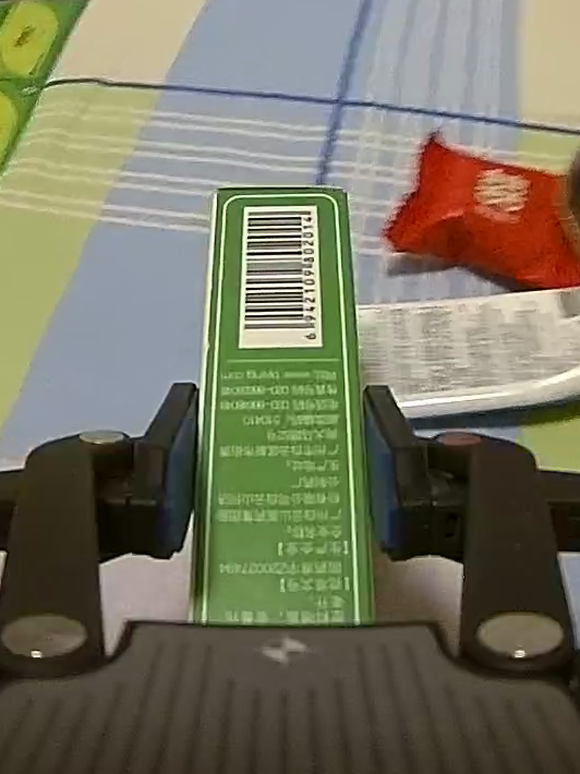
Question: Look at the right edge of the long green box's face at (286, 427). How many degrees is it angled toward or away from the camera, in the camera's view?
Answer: Toward by 2°.

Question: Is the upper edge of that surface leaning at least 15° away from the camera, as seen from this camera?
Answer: Yep.

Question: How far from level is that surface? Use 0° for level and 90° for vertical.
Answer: 1°.

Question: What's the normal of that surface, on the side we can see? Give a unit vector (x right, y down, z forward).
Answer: (-0.02, -0.50, -0.86)

